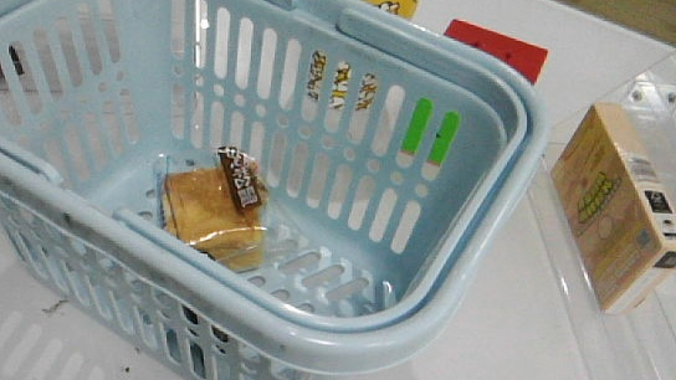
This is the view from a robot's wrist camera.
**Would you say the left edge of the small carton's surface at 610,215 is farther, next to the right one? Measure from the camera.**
Yes.

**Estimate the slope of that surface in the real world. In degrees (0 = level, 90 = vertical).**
90 deg.

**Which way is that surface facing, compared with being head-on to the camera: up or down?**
Up.

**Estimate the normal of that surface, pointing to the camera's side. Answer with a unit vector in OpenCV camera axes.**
[-0.98, -0.07, -0.17]

